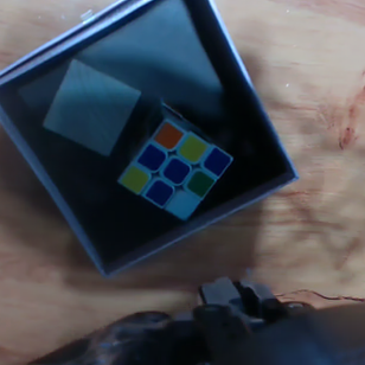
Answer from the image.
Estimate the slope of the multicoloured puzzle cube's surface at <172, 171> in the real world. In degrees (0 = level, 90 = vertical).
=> 0°
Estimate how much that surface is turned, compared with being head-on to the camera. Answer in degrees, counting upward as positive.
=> -18
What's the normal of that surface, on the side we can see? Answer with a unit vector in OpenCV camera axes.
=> (0.14, 0.32, -0.94)
